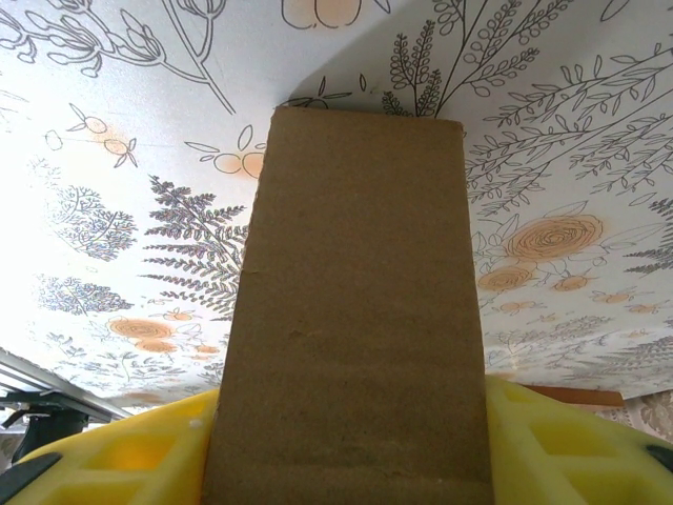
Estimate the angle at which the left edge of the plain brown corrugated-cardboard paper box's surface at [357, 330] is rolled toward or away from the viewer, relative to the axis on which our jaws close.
5° toward the viewer
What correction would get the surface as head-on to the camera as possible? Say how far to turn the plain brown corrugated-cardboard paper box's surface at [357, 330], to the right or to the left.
turn it 7° to the left
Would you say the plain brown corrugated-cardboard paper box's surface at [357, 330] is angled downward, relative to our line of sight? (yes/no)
no
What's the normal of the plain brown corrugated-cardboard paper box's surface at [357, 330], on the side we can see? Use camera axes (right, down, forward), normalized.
(0.07, -0.39, -0.92)
